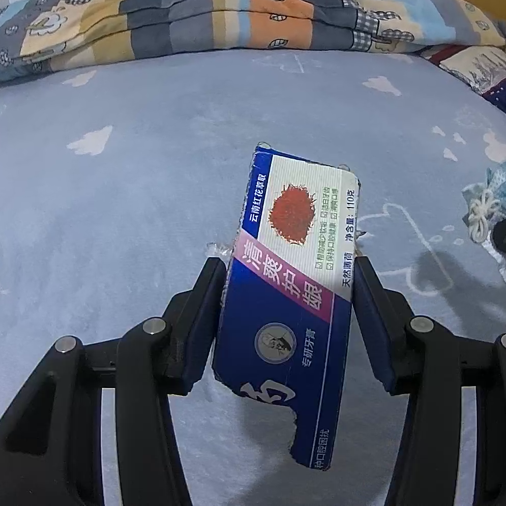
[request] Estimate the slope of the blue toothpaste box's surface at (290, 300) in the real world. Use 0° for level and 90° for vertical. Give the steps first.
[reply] Normal (right, down, forward): x=0.08, y=-0.27, z=-0.96
Up: x=0.00, y=-0.59, z=-0.81
Result: 20°
